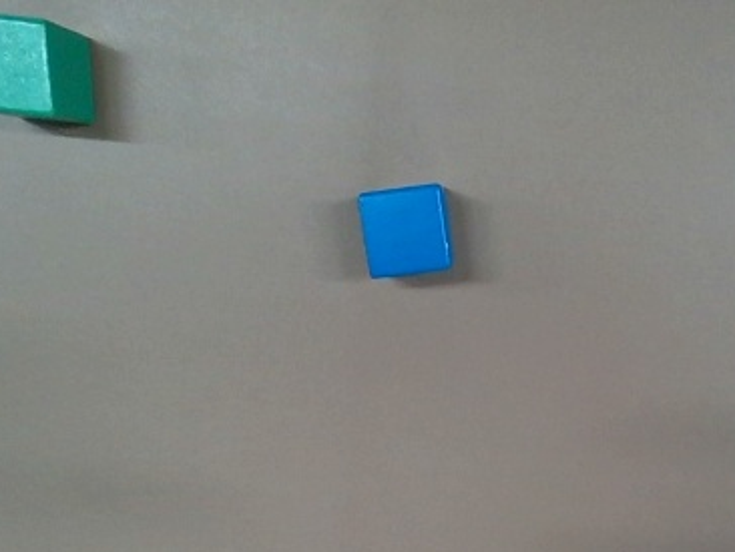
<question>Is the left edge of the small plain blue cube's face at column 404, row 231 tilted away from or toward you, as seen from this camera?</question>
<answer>Away</answer>
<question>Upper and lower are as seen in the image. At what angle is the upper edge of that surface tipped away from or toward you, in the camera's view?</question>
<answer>2° toward</answer>
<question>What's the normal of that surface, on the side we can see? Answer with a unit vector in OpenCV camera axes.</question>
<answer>x=-0.20, y=0.09, z=-0.97</answer>
